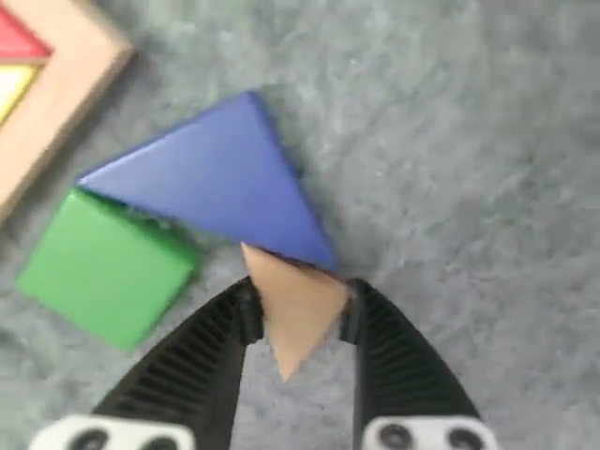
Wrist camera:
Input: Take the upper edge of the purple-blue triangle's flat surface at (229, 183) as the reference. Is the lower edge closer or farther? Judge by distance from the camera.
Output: farther
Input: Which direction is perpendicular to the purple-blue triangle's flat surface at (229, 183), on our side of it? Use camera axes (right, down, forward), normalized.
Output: [0.03, 0.39, -0.92]
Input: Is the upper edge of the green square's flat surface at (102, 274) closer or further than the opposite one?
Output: closer
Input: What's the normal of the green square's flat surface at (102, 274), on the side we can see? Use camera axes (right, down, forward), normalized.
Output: [0.00, 0.38, -0.92]
